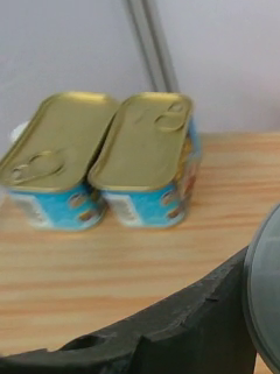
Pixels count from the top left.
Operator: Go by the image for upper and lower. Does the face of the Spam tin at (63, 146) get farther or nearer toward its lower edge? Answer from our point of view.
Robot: nearer
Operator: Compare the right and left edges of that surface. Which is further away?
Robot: left
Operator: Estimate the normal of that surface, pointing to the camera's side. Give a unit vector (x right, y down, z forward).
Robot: (-0.20, -0.65, -0.73)
